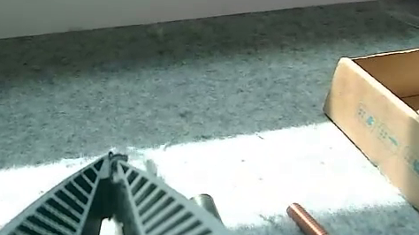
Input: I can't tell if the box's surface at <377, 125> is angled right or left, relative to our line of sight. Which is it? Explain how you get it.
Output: Normal (right, down, forward): (-0.94, 0.16, -0.32)
Result: left
